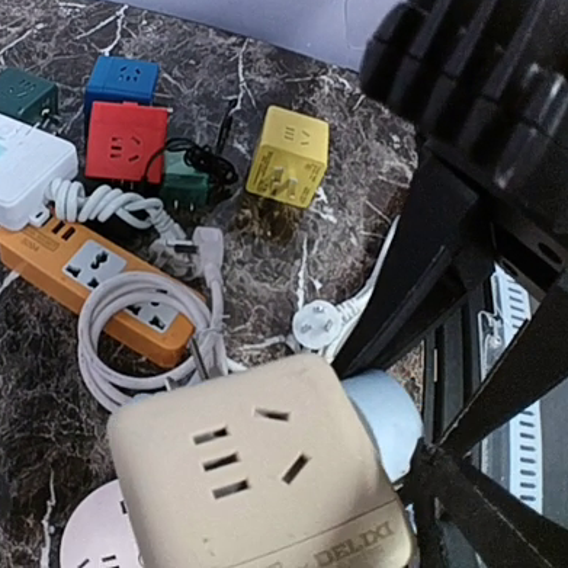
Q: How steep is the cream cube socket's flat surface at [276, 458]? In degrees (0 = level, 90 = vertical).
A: 9 degrees
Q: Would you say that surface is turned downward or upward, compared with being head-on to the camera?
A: upward
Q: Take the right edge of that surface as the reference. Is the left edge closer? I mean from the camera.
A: yes
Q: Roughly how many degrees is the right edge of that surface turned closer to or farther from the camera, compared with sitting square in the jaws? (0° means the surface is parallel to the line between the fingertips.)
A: 3 degrees farther from the camera
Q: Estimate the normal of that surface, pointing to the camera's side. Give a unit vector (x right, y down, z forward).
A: x=0.16, y=-0.60, z=-0.78
